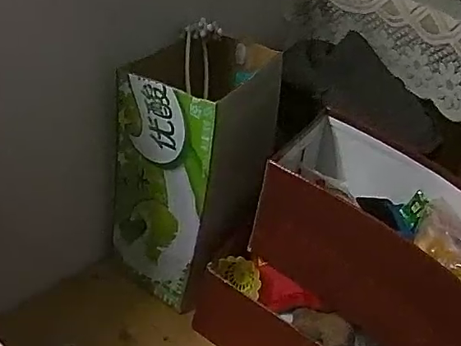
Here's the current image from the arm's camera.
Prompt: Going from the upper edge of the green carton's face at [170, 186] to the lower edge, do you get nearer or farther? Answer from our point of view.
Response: farther

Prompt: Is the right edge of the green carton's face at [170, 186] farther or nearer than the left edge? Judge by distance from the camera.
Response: nearer

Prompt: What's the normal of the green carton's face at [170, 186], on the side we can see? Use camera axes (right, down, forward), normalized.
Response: (-0.47, 0.36, -0.80)

